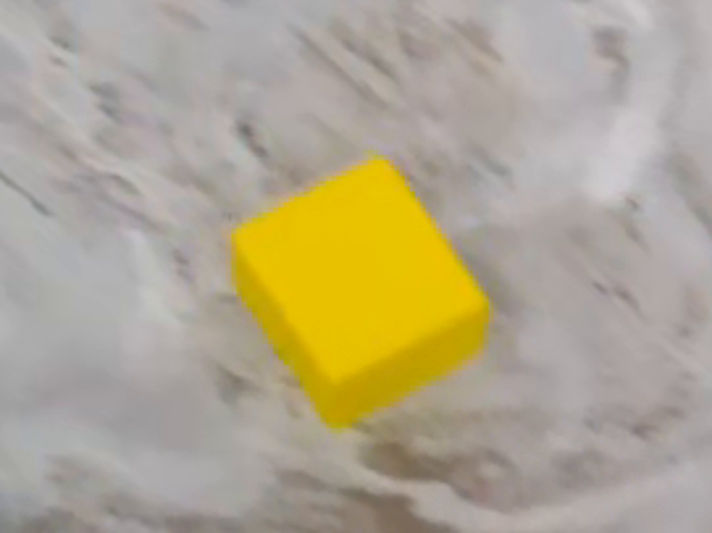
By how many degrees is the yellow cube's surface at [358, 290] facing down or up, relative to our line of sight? up by 31°
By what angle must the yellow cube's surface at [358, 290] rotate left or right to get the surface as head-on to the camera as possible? turn it left by 3°
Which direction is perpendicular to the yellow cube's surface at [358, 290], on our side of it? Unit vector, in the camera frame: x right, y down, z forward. x=0.05, y=-0.52, z=-0.85
